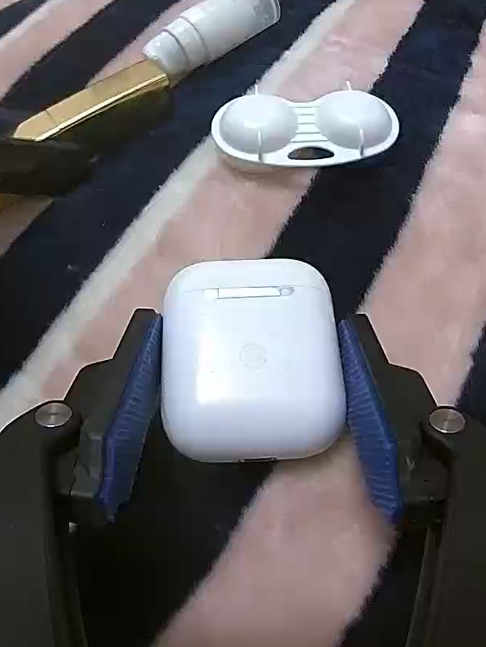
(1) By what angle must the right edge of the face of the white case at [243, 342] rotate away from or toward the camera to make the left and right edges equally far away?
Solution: turn it 2 degrees away from the camera
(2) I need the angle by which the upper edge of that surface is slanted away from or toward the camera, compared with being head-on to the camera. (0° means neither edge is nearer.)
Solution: 28 degrees away from the camera
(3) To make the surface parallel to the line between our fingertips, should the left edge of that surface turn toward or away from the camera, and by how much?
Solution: turn it 2 degrees toward the camera
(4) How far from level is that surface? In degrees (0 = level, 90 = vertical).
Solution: 9 degrees
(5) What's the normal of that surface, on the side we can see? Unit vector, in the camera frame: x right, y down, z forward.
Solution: [-0.03, -0.51, -0.86]
